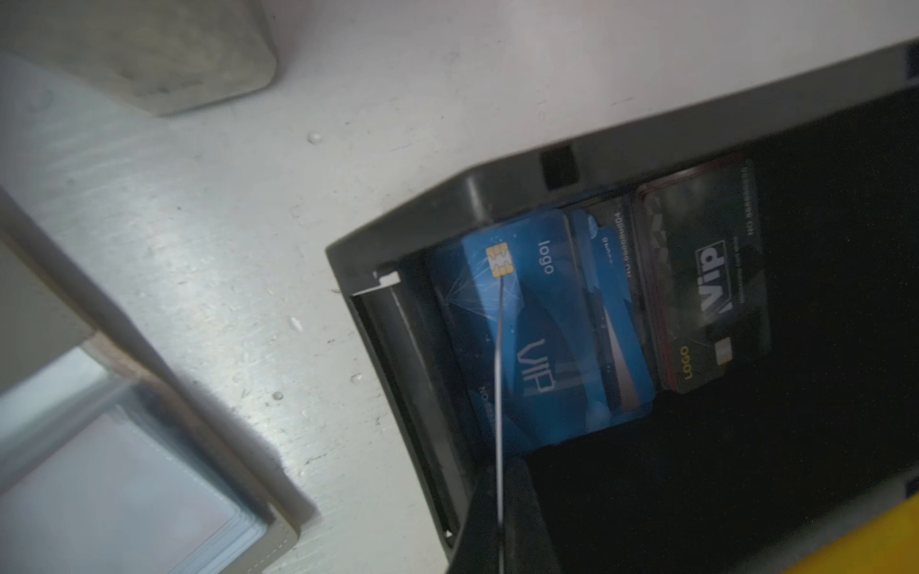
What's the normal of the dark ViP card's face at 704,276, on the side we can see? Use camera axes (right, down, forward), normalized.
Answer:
[0.11, 0.11, -0.99]
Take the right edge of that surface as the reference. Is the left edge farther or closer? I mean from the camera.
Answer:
closer
